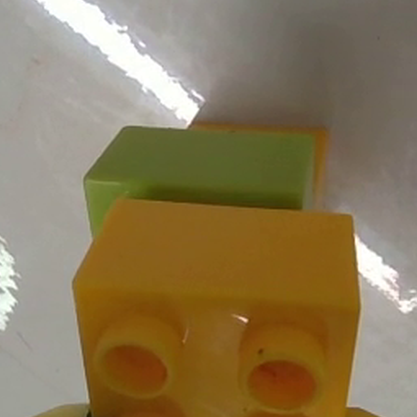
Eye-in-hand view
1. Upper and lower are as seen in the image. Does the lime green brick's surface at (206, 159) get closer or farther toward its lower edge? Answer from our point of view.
Closer
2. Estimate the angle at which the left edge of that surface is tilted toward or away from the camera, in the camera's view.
2° away from the camera
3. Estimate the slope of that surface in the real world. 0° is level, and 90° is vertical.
88°
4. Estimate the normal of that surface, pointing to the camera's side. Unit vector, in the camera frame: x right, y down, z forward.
(-0.02, -0.83, -0.55)
